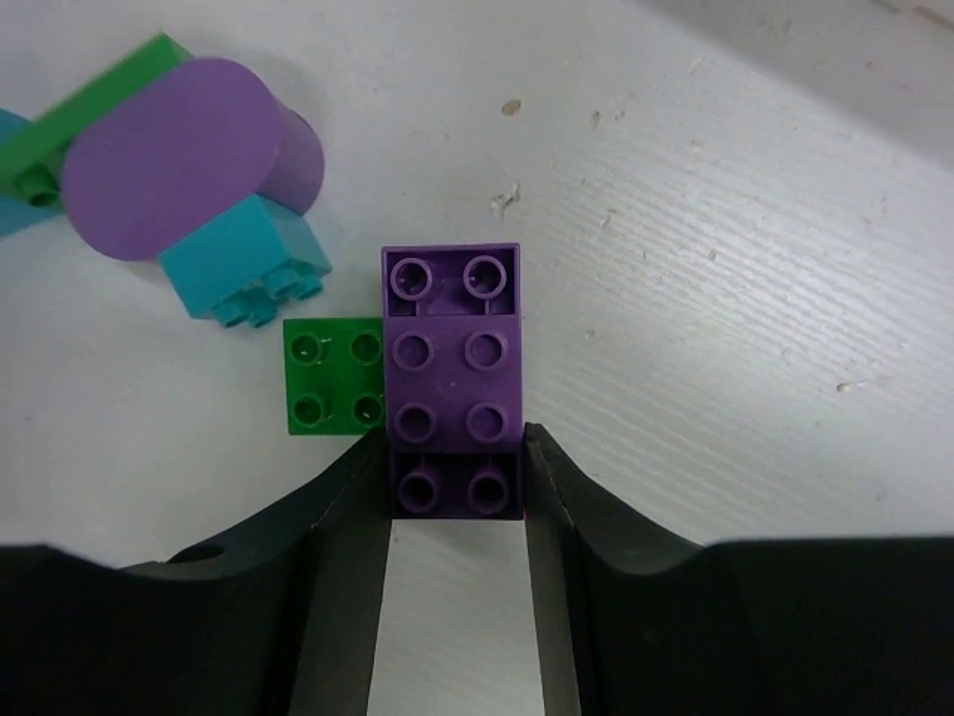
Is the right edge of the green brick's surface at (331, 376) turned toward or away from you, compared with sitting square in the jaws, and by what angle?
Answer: 5° toward
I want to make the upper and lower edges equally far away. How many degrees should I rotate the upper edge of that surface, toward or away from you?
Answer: turn it 4° away from me
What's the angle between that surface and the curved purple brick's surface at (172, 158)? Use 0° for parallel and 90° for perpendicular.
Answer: 1°
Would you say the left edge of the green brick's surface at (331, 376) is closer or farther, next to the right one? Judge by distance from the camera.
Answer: farther
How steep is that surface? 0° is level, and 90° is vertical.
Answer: 1°
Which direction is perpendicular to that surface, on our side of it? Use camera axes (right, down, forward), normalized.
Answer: [-0.10, 0.04, -0.99]
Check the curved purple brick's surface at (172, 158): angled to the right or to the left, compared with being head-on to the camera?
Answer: left
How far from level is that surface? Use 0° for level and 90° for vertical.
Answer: 0°
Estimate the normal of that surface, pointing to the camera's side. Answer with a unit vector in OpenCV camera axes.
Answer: [-0.10, 0.05, -0.99]
